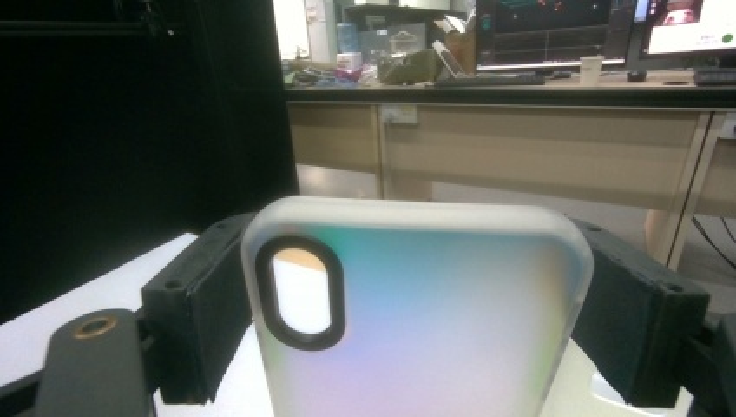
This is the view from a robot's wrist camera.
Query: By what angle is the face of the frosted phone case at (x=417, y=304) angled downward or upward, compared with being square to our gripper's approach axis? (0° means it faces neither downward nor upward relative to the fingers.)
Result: 5° downward
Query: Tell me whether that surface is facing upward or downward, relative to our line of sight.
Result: downward
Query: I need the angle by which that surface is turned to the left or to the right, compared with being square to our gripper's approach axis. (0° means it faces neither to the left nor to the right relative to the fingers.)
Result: 4° to the left
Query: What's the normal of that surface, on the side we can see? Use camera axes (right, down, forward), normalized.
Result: x=-0.07, y=0.39, z=-0.92
